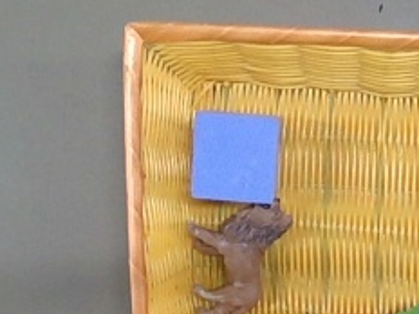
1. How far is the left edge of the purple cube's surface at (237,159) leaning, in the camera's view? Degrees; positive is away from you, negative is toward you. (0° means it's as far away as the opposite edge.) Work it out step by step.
Normal (right, down, forward): (-0.12, 0.00, -0.99)
Result: 5
